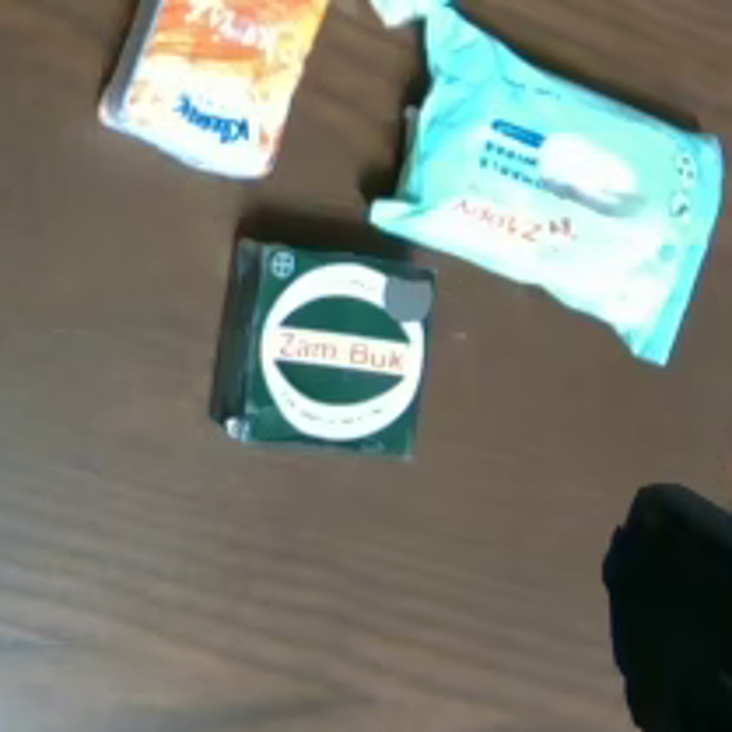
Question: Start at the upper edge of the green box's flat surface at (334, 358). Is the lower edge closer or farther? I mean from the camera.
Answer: farther

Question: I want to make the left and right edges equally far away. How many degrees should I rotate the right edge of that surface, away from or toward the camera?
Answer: turn it 24° toward the camera

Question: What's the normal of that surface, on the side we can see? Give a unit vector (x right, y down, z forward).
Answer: x=0.43, y=0.16, z=-0.89

